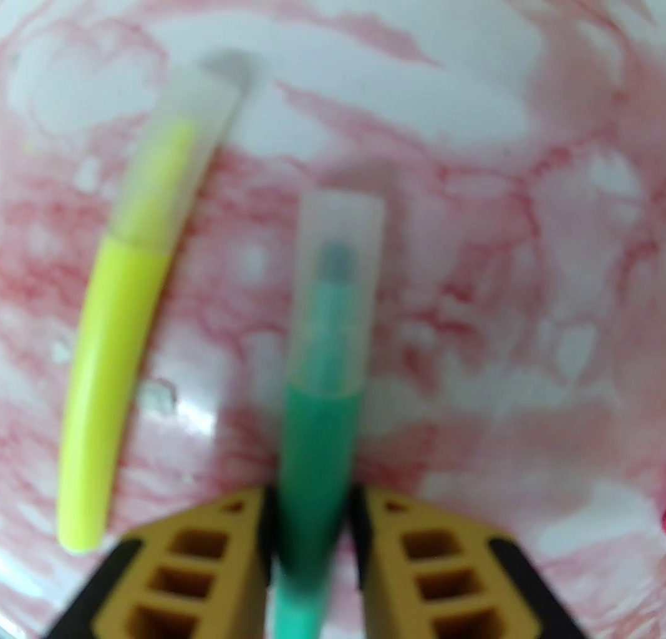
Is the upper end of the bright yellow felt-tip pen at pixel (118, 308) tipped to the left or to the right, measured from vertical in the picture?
to the right
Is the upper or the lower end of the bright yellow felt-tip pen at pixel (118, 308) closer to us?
the upper end
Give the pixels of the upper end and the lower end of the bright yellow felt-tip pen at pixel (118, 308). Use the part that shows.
(209, 71) and (80, 553)
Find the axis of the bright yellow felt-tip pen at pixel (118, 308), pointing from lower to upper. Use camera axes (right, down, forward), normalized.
x=0.38, y=-0.91, z=-0.15
